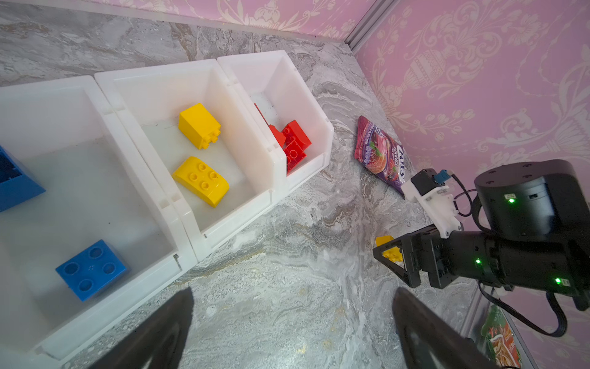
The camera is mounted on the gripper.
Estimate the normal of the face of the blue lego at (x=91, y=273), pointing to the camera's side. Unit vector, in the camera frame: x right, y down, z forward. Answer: (0.50, -0.35, -0.80)
